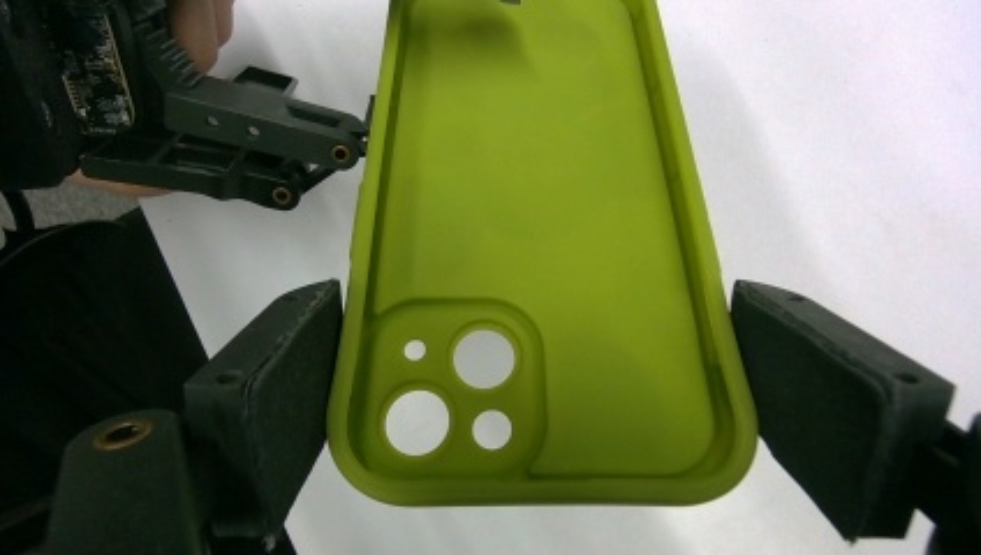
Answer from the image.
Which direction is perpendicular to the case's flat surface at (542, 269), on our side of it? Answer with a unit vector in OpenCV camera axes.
x=0.02, y=-0.42, z=-0.91
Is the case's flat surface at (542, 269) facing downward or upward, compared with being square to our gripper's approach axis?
Up
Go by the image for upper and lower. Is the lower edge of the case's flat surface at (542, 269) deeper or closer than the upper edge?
Closer
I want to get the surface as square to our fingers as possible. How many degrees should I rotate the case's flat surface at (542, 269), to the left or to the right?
Turn it left by 1 degree
